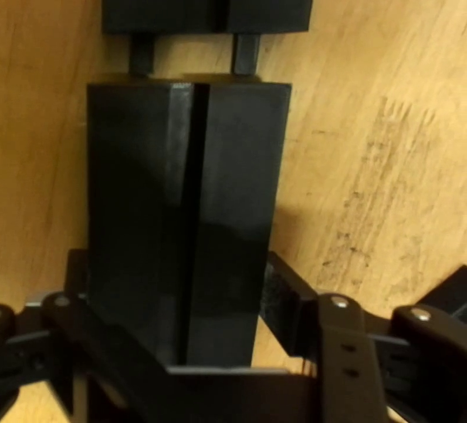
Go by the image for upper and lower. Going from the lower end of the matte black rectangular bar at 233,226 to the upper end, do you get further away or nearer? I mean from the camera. nearer
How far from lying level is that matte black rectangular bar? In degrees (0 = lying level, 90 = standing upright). 1°
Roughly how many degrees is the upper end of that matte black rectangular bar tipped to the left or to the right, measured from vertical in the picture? 5° to the right
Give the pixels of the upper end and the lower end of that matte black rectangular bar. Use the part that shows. 245,82 and 222,371
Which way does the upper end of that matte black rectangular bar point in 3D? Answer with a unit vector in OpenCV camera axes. (0.07, -0.95, -0.30)
